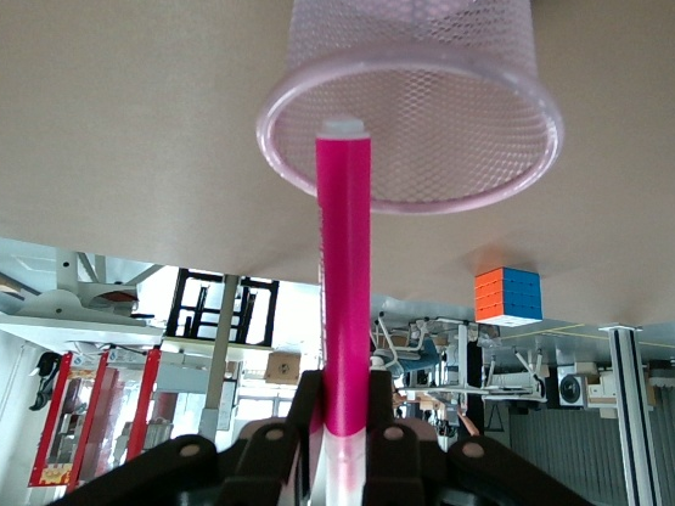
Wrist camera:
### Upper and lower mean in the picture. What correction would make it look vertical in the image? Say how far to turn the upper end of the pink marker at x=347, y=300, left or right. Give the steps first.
Ends: upper x=346, y=118; lower x=348, y=505
Result: 0 degrees

